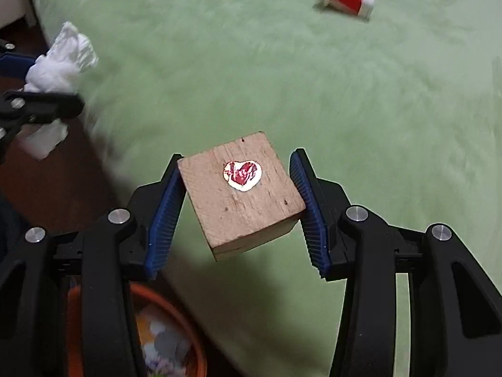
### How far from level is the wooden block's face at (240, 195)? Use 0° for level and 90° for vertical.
4 deg

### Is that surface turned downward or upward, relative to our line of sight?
Upward

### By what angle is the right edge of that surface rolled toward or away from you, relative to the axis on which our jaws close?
Away from me by 1 deg

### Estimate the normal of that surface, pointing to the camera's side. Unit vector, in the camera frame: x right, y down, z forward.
[0.06, -0.50, -0.87]

